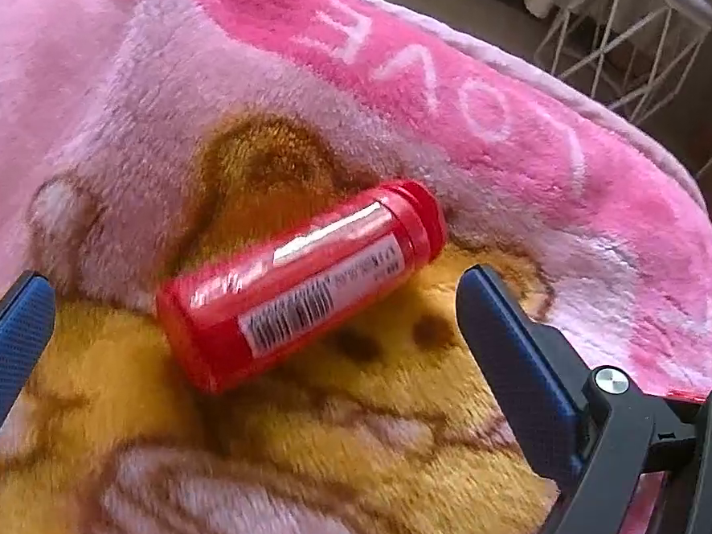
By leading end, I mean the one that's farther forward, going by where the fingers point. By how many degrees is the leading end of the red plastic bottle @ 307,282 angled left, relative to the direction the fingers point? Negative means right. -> -59
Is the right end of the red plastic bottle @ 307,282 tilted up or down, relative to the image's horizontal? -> Up.
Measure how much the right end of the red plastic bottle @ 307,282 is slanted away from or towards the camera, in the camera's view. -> 29 deg away from the camera.
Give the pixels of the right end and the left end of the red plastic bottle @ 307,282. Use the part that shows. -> 439,206 and 170,349
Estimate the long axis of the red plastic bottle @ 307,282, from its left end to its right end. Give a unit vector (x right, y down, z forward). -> x=0.74, y=-0.42, z=0.53
